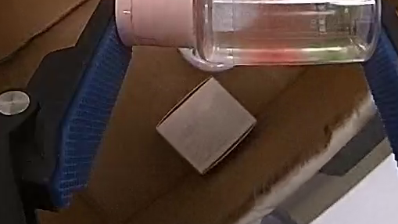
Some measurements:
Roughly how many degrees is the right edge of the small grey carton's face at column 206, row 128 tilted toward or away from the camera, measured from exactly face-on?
1° away
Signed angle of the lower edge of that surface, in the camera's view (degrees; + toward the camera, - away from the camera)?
1
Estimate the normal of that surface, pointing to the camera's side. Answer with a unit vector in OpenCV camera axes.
x=0.01, y=-0.05, z=-1.00
